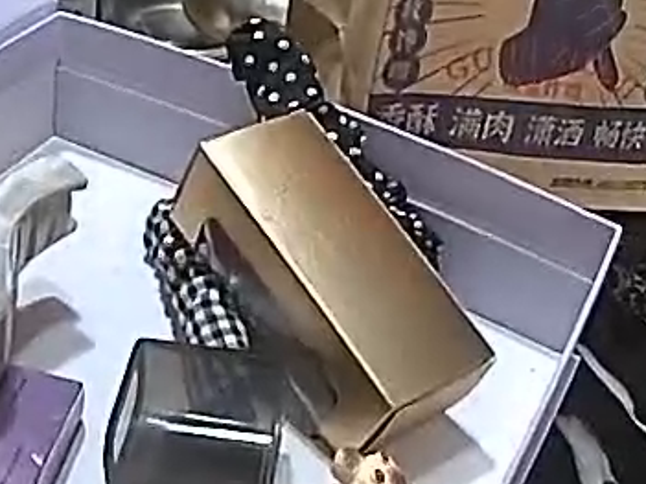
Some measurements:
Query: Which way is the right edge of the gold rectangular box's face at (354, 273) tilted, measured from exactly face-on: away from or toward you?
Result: away
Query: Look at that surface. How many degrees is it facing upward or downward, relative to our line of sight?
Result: 37 degrees up
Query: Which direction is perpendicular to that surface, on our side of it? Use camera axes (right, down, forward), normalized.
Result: x=0.35, y=-0.57, z=-0.74
